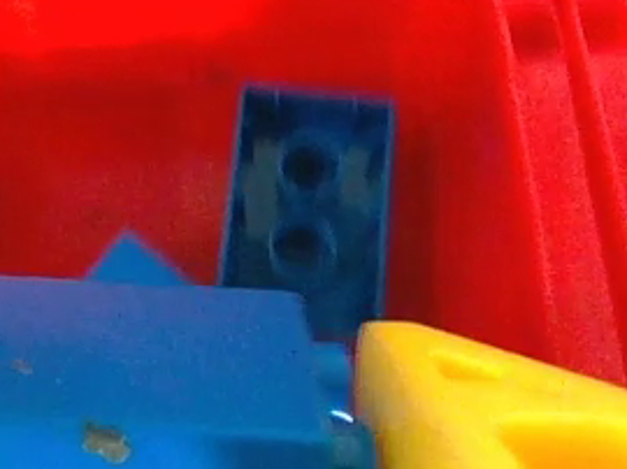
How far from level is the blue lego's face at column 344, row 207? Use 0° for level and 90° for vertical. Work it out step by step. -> Normal (right, down, forward): [-0.01, -0.20, -0.98]
Up: [0.05, -0.19, -0.98]
Result: 3°
